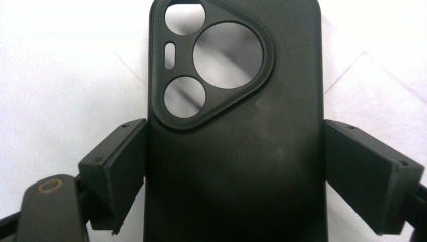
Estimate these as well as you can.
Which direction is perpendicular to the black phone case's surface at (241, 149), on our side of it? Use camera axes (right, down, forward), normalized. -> (-0.03, -0.04, -1.00)
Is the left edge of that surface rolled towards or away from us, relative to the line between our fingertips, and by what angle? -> 2° away from us
